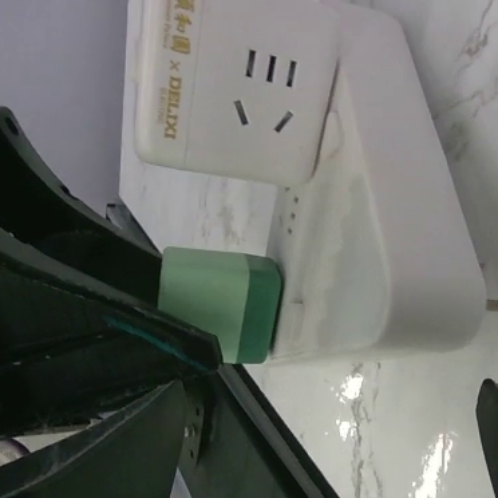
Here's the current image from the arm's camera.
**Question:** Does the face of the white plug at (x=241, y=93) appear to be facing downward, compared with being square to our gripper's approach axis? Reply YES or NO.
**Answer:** NO

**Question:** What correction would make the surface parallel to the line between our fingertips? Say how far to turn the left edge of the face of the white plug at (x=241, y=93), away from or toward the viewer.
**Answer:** Turn it 18 degrees away from the viewer

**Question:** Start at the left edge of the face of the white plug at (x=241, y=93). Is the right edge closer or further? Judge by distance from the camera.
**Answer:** Further

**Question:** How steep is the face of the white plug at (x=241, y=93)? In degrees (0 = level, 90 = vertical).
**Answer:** 77 degrees

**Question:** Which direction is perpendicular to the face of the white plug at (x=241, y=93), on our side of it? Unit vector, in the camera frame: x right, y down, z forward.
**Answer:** [0.17, 0.29, -0.94]

